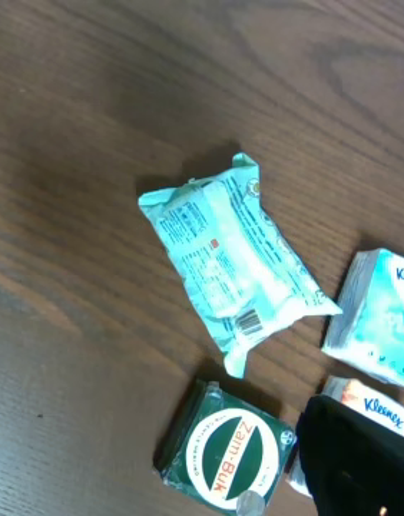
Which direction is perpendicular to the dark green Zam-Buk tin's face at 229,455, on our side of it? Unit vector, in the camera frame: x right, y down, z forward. x=0.36, y=-0.14, z=-0.92
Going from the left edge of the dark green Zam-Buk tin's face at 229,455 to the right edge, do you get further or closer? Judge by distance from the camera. Further.
